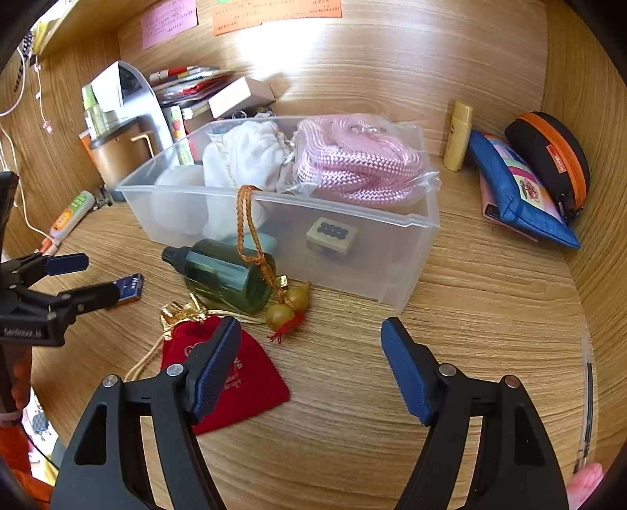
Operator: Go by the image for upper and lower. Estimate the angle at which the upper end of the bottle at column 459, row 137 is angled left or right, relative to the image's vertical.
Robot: 11 degrees right.
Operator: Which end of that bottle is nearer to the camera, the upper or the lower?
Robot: The upper end.
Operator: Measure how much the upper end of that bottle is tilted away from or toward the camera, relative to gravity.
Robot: 2 degrees toward the camera.
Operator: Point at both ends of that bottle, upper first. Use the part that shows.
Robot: column 464, row 103 and column 451, row 170
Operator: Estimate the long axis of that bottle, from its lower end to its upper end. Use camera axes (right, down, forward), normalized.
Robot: (-0.08, -0.67, -0.74)
